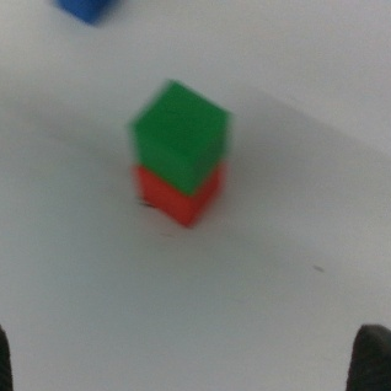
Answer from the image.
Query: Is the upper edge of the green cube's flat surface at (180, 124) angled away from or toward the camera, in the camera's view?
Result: away
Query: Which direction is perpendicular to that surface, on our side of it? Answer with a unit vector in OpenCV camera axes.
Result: (0.01, -0.39, -0.92)
